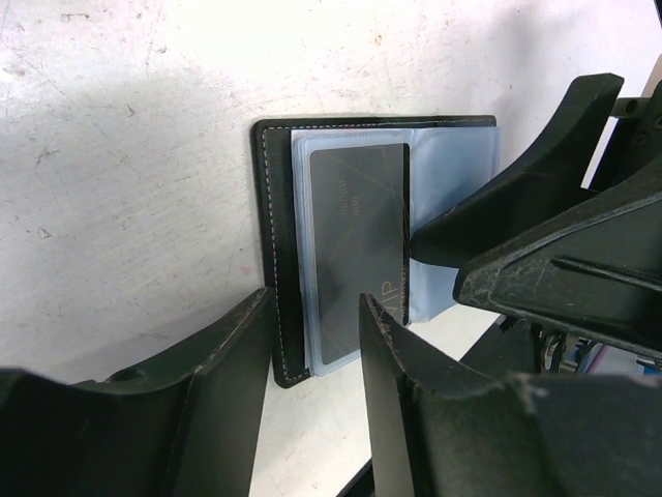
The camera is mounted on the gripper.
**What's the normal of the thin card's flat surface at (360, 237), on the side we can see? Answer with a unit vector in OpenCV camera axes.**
[0.64, 0.17, -0.75]

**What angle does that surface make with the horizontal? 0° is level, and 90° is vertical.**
1°

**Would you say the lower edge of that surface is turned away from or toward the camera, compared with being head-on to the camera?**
away

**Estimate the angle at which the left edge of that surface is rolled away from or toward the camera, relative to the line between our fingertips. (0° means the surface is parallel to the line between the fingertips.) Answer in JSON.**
{"direction": "toward", "degrees": 40}

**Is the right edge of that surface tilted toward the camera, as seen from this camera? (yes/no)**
no

